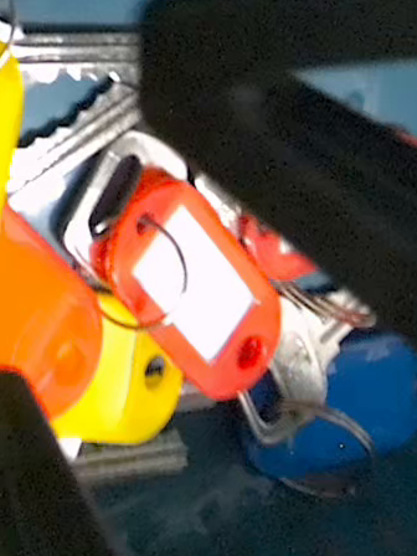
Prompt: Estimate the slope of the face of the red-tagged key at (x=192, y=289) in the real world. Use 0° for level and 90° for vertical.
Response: 8 degrees

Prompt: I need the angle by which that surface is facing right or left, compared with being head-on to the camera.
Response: right by 43 degrees

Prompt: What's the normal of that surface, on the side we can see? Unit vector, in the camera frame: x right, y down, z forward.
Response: x=0.65, y=0.32, z=-0.69

